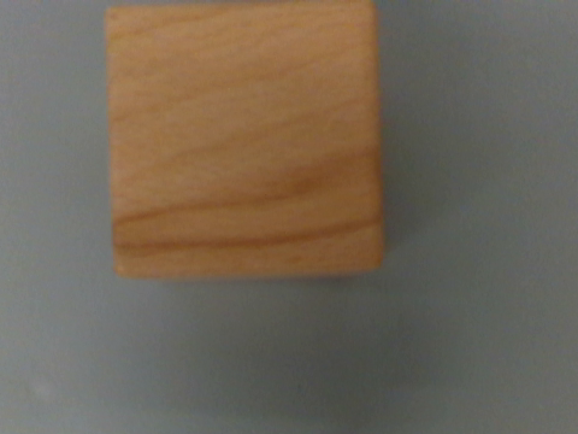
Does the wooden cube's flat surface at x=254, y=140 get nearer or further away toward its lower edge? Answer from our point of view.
Nearer
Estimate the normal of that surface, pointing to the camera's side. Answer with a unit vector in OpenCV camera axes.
(0.01, -0.08, -1.00)
